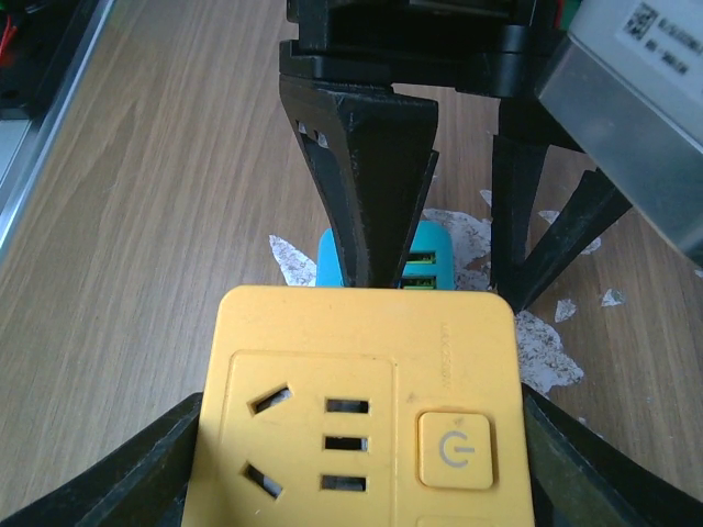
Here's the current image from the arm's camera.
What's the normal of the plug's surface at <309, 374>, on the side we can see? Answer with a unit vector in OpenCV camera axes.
[-0.03, -0.37, -0.93]
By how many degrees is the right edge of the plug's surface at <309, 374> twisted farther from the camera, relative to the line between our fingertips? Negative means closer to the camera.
-1
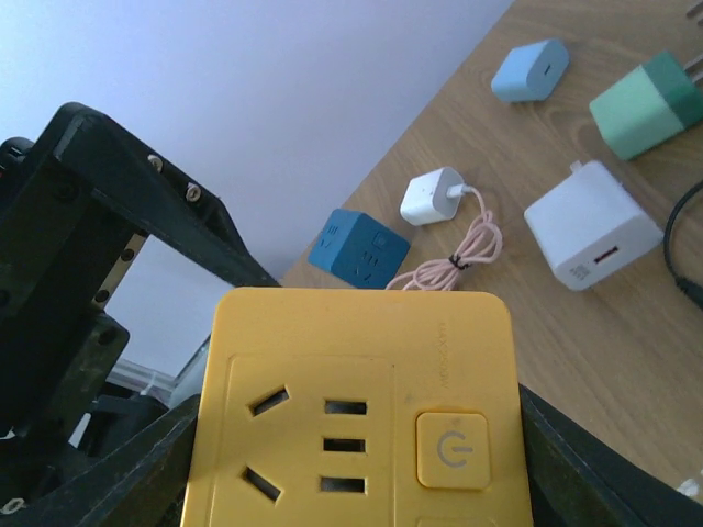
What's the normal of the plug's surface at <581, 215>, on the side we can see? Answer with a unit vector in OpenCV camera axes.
[-0.77, -0.45, -0.45]
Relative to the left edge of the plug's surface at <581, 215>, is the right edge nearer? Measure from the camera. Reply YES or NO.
YES
